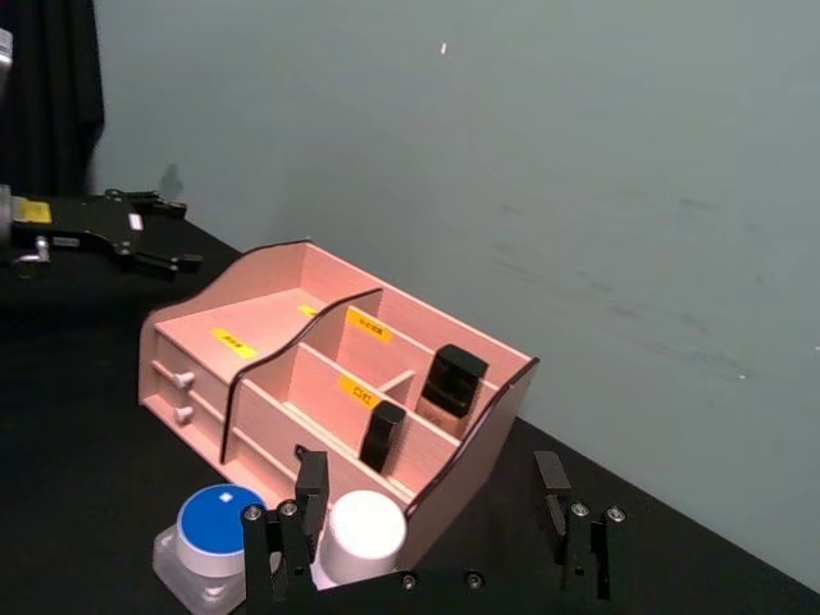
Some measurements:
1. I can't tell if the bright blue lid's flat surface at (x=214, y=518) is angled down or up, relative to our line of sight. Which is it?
up
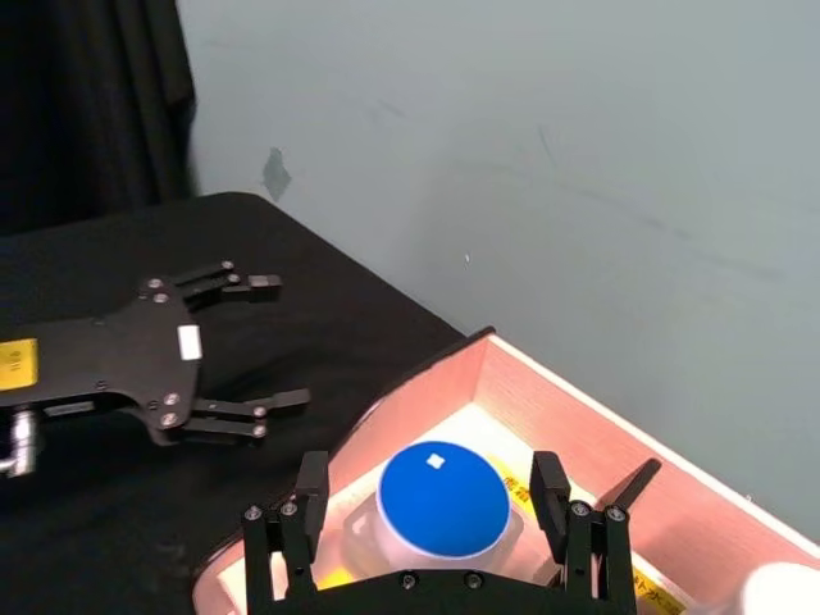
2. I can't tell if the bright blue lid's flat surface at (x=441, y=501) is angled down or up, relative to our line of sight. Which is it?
up
